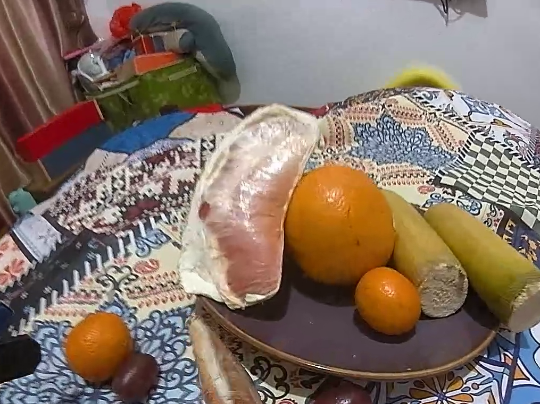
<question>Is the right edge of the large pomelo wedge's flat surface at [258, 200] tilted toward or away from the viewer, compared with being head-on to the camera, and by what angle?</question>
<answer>toward by 5°</answer>
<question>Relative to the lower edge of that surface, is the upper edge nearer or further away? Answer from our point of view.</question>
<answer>further away</answer>
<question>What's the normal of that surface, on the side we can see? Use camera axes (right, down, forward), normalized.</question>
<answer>[-0.05, -0.38, -0.92]</answer>
